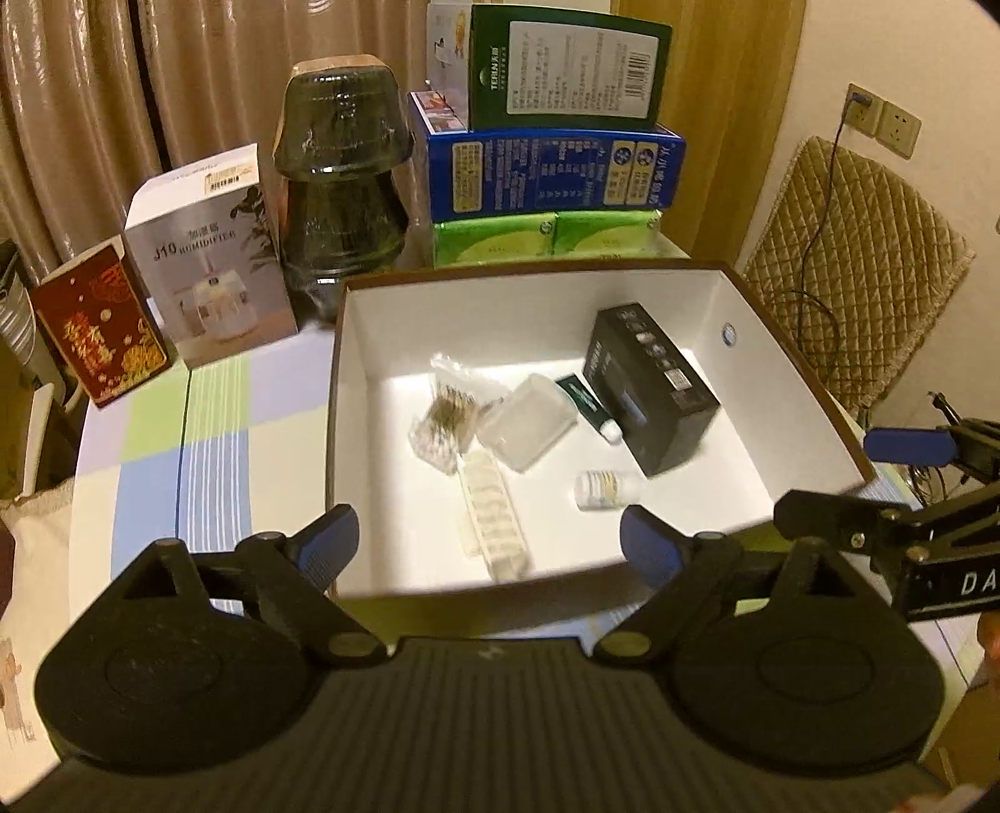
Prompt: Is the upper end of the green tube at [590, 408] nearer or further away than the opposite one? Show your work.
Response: Ends: upper [563, 374]; lower [618, 442]
Axis, lower to upper (right, down, forward): (-0.42, -0.66, 0.63)
Result: further away

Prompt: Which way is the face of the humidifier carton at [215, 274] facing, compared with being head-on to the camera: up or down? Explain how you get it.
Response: Normal (right, down, forward): (0.44, 0.70, -0.56)
Result: down

